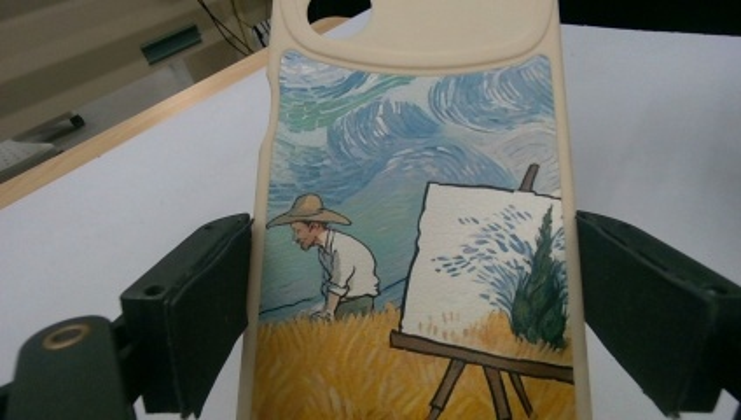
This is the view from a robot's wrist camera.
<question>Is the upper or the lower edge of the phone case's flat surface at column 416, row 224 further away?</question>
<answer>Upper.</answer>
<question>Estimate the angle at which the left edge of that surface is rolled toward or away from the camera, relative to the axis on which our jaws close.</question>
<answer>Away by 1°.</answer>
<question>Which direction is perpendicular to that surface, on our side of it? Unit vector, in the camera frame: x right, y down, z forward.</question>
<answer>[-0.02, -0.19, -0.98]</answer>
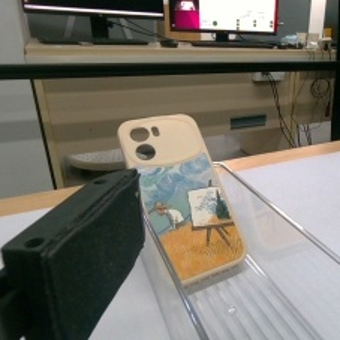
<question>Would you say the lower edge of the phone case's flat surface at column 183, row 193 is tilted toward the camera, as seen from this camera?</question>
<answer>Yep.</answer>
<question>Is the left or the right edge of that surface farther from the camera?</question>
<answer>Right.</answer>
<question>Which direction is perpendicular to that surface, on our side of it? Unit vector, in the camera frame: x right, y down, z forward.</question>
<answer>[0.14, -0.47, -0.87]</answer>
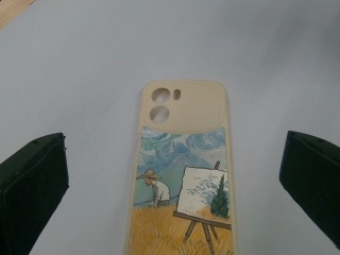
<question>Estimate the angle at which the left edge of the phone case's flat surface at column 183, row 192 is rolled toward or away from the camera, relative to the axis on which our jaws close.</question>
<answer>Away by 7°.</answer>
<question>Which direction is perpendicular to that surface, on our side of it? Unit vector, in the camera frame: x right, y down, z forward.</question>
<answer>[-0.04, -0.51, -0.86]</answer>
